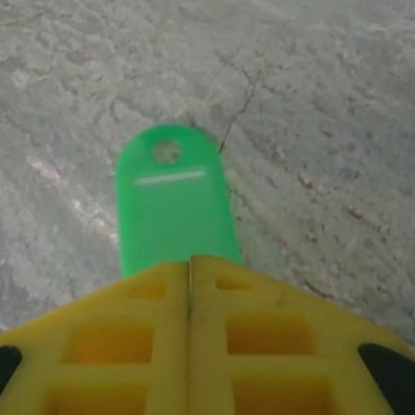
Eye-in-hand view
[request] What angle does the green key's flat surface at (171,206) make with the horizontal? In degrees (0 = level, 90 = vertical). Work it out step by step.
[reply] Normal (right, down, forward): x=-0.13, y=-0.15, z=-0.98
Up: x=-0.31, y=0.15, z=-0.94
Result: 20°
